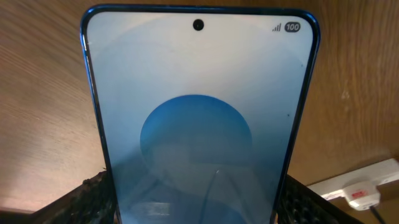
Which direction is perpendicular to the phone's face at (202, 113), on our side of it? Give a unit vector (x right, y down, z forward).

[-0.02, 0.38, -0.92]

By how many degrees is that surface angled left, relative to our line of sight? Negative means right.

0

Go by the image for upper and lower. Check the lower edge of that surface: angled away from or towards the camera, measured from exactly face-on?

Away

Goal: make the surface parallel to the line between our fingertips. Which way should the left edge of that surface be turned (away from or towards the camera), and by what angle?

Turn it 1 degree towards the camera

